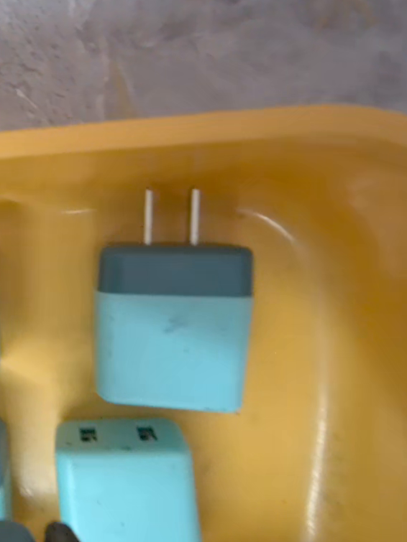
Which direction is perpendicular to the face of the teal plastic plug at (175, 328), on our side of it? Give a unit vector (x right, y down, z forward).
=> x=0.21, y=0.17, z=-0.96
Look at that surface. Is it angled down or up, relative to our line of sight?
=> Down
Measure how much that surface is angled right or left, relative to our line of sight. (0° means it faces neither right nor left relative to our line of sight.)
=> 10° right
